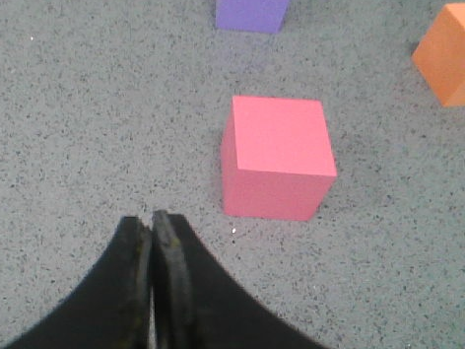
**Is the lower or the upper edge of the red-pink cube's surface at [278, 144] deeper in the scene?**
upper

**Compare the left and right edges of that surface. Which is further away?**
right

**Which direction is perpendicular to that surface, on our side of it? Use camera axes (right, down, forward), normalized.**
(0.16, -0.54, -0.83)

